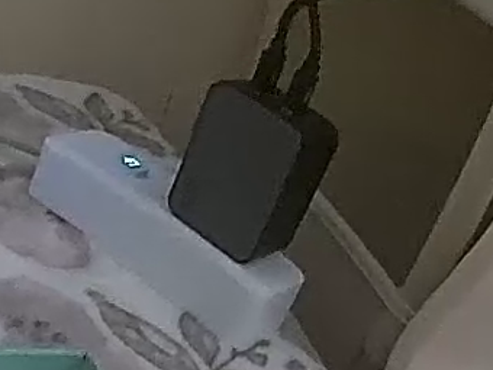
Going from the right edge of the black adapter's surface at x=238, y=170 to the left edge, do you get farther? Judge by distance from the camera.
Yes.
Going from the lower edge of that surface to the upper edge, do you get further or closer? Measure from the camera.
Closer.
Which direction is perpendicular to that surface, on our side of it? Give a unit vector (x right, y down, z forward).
[-0.41, 0.16, -0.90]
